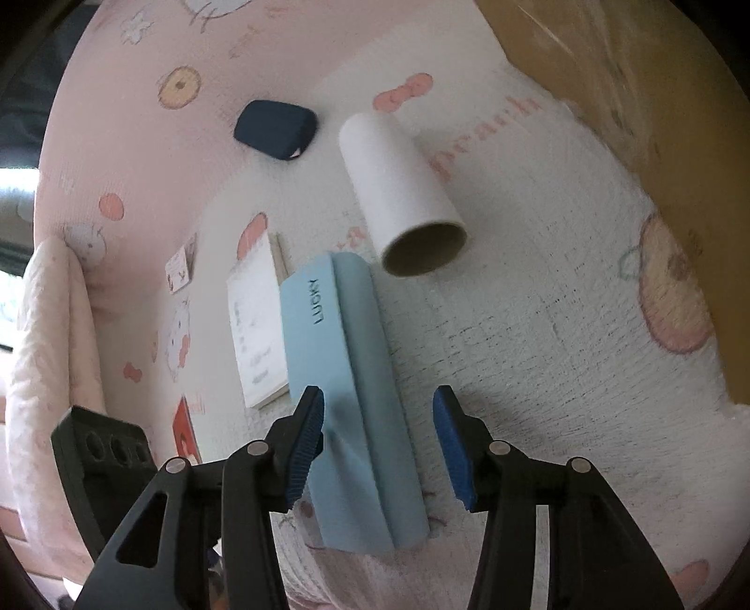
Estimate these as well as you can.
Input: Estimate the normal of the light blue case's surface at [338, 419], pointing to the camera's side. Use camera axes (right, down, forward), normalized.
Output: (-0.58, -0.22, -0.79)
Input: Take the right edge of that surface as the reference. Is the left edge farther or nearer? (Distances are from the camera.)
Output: farther
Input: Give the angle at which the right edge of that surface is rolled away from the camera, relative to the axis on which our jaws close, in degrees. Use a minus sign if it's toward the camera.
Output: -35
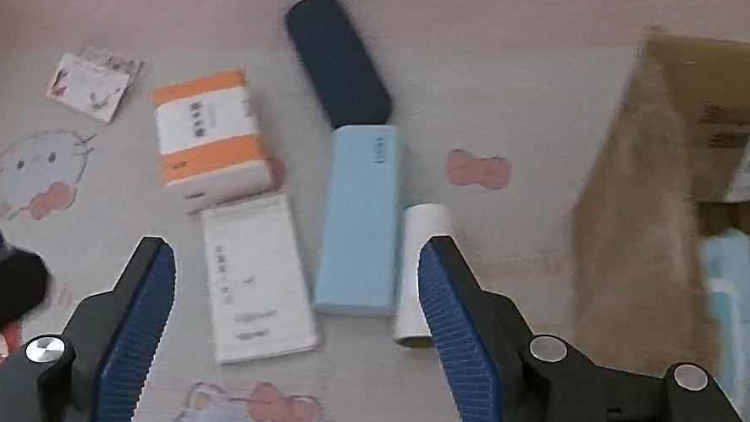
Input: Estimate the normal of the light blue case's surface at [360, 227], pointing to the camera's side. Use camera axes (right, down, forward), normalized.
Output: (-0.13, -0.44, -0.89)
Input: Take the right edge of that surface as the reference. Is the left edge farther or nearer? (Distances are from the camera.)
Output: farther
